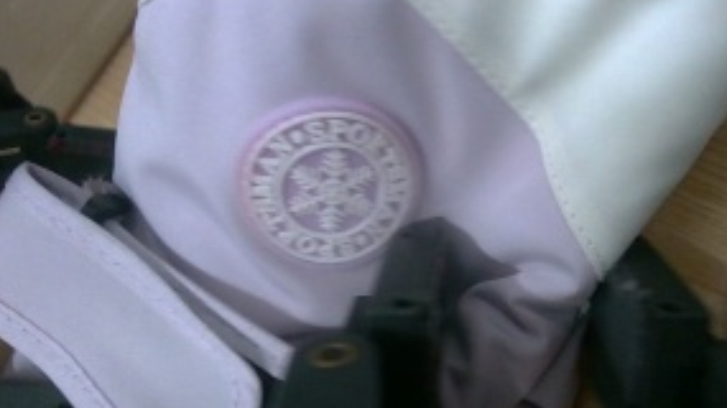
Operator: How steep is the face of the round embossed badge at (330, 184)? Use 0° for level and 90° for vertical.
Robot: 47°
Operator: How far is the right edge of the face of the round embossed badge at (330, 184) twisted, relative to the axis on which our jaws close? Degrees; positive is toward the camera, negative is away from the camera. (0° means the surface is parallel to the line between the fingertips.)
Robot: 2
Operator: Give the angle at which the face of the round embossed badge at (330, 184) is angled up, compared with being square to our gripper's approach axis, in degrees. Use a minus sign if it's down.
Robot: -4
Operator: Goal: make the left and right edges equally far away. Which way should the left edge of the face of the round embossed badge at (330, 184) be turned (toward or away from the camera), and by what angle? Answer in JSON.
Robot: {"turn": "toward", "degrees": 14}
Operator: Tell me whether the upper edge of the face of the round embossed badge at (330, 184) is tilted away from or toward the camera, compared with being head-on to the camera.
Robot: toward
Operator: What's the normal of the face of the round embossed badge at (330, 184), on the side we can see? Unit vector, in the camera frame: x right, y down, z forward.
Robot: x=-0.18, y=0.30, z=-0.93
